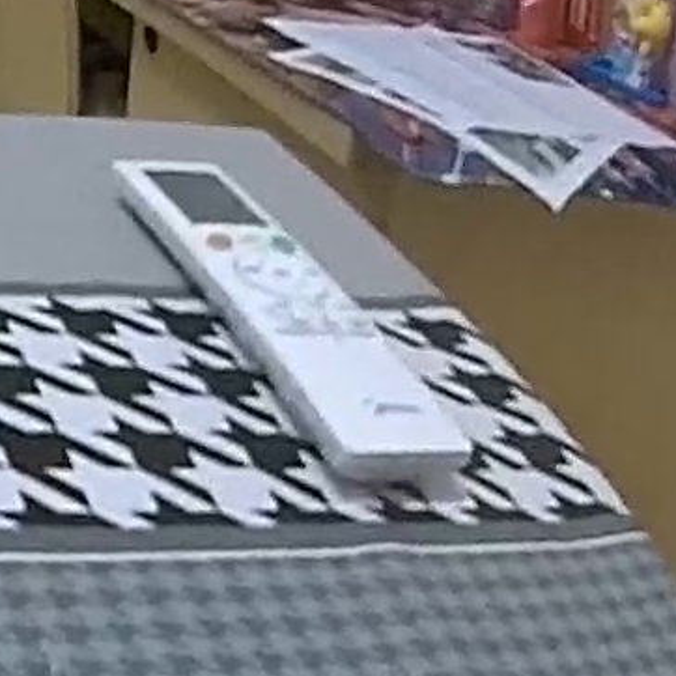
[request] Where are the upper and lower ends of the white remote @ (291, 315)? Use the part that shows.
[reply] (132, 147) and (434, 496)
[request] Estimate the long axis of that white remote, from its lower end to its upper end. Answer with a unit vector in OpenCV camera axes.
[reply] x=-0.50, y=-0.51, z=0.70
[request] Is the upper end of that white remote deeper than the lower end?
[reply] yes
